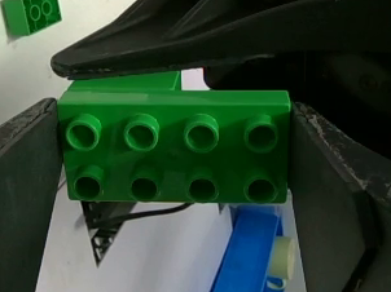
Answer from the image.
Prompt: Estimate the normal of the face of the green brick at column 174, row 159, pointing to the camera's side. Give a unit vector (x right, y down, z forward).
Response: x=-0.06, y=0.46, z=-0.88

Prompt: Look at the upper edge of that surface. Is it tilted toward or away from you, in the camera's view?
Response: Toward me

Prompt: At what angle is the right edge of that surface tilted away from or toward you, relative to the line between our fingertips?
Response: 3 degrees toward me

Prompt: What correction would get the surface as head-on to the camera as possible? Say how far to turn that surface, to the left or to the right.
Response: Turn it 7 degrees to the right

